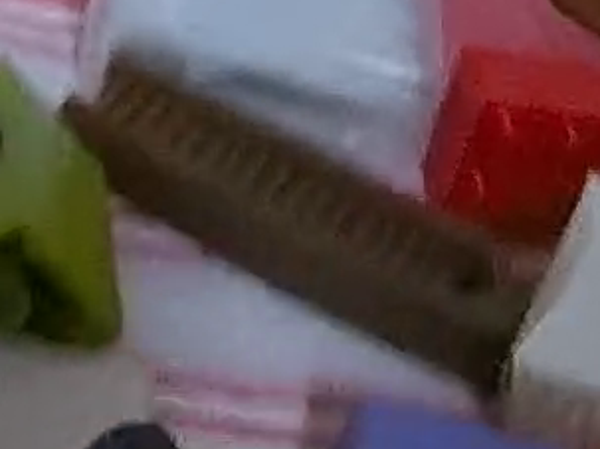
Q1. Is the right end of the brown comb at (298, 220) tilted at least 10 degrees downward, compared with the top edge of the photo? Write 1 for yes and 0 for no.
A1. 1

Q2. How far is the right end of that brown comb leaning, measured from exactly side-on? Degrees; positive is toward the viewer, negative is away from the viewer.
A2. 6

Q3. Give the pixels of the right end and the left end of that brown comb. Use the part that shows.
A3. (521, 344) and (68, 100)

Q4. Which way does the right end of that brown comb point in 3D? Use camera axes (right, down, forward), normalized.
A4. [0.89, 0.45, -0.10]

